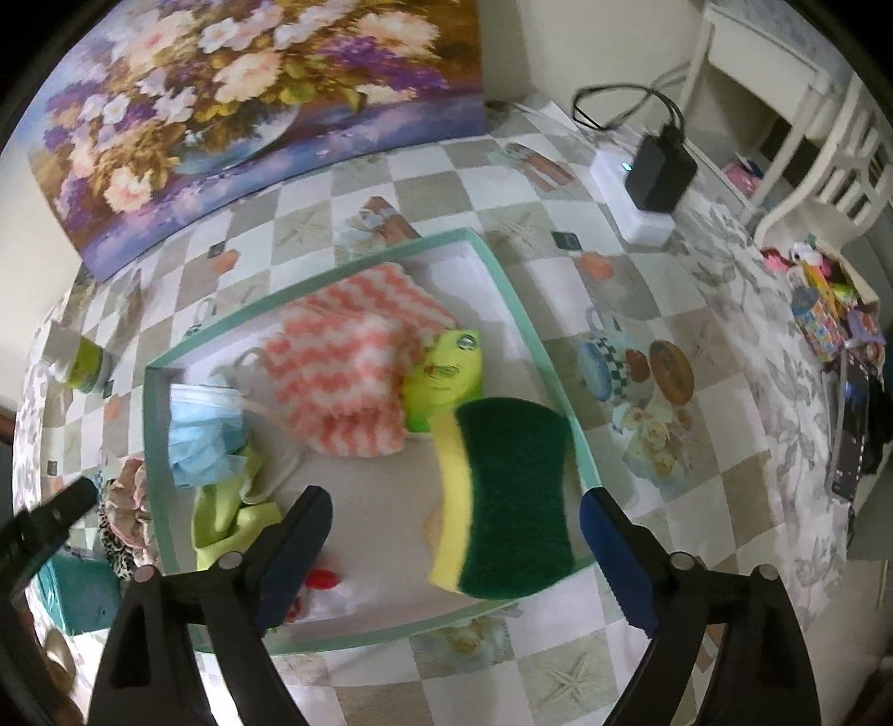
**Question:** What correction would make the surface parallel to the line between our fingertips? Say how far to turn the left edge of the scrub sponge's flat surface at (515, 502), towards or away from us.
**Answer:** Turn it away from us by 28 deg

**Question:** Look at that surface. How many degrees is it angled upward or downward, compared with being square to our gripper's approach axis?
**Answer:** Up by 32 deg

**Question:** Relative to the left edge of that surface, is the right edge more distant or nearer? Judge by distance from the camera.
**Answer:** More distant

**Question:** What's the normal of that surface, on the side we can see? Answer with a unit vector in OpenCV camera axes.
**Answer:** [0.45, -0.33, -0.83]

